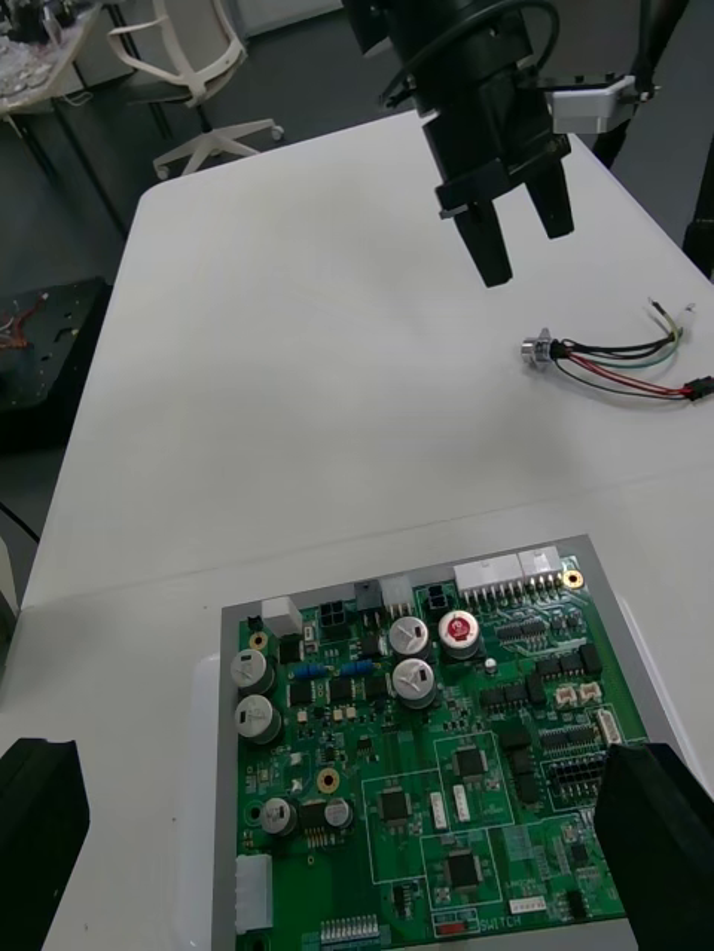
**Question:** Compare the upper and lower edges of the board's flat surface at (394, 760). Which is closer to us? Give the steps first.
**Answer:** Normal (right, down, forward): x=-0.21, y=-0.59, z=-0.78
Result: lower

